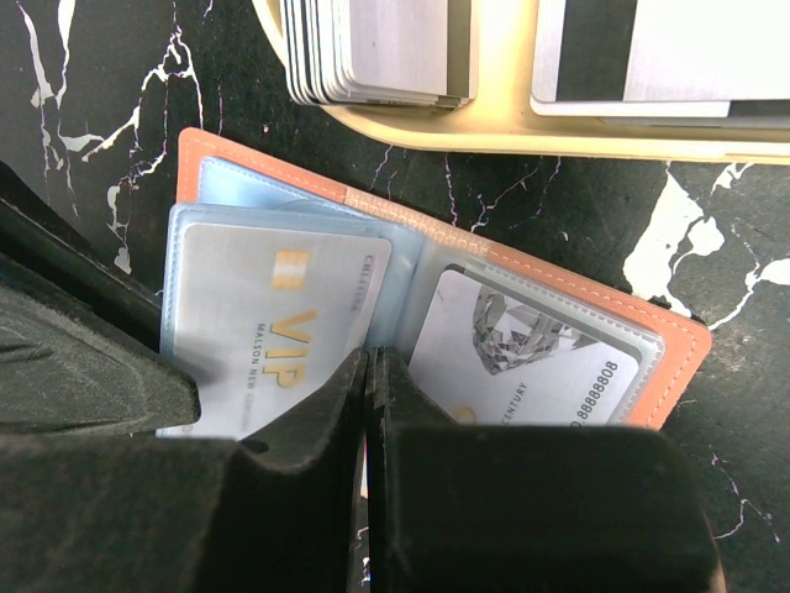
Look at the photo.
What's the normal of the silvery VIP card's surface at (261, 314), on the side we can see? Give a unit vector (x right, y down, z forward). [0.53, 0.50, -0.69]
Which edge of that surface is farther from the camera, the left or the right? right
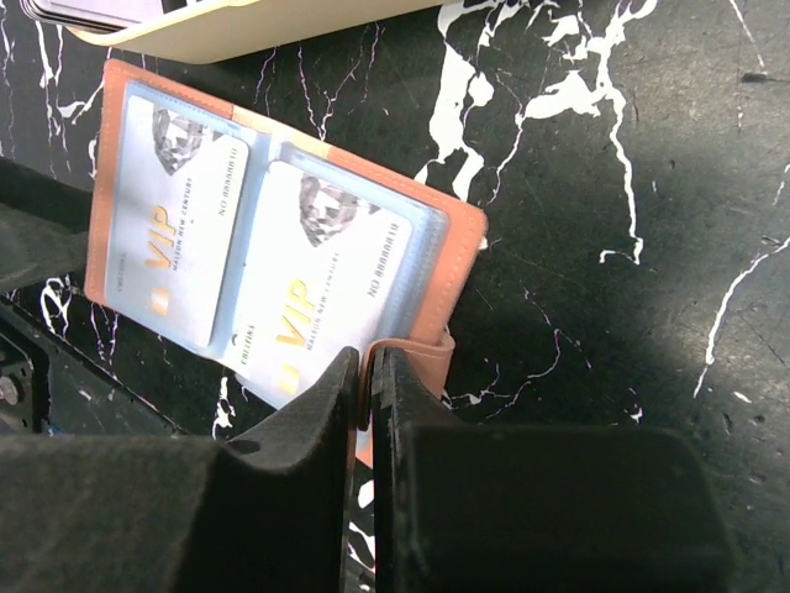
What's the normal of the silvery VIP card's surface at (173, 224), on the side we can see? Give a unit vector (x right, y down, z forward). [-0.38, 0.24, -0.89]
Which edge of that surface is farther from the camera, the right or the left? left
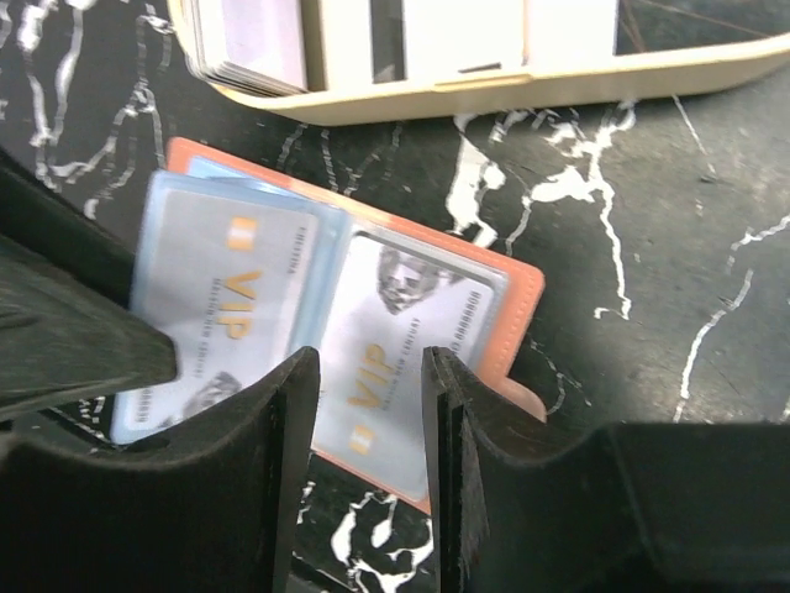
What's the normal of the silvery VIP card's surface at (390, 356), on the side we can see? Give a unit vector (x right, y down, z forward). [-0.32, 0.16, -0.93]
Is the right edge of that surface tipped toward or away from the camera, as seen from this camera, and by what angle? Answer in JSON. {"direction": "toward", "degrees": 20}
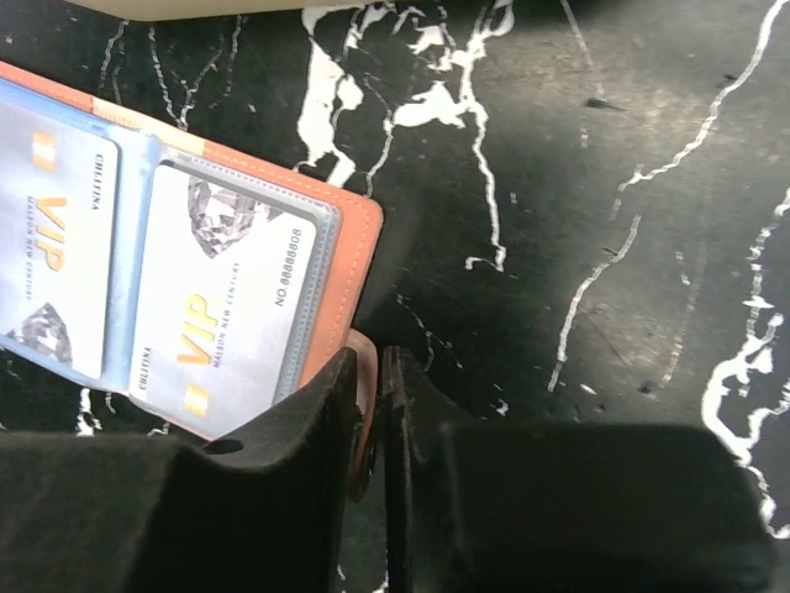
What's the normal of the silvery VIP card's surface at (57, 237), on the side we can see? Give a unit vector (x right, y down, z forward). [-0.26, 0.26, -0.93]
